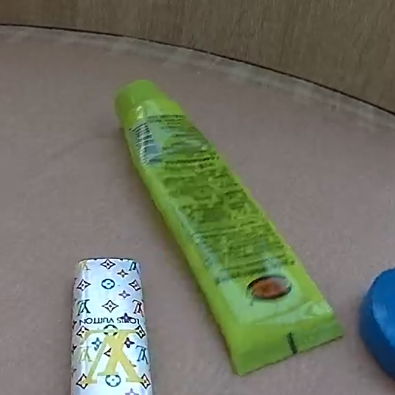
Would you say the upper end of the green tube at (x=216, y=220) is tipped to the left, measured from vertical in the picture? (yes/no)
Yes
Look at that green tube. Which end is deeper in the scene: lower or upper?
The upper end
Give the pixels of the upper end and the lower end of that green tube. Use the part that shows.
(x=129, y=83) and (x=293, y=364)
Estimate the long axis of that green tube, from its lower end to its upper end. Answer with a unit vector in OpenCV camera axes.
[-0.40, -0.69, 0.61]
